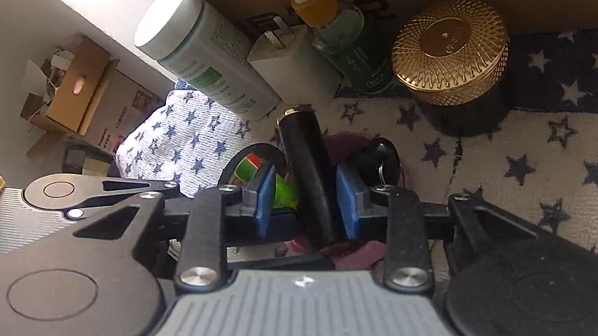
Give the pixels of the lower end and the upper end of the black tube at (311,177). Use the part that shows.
(325,248) and (298,106)
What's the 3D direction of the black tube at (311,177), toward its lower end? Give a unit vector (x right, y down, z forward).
(0.12, 0.79, -0.60)
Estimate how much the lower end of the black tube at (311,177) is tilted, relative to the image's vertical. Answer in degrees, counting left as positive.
-11
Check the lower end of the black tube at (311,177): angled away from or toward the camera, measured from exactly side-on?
Toward the camera
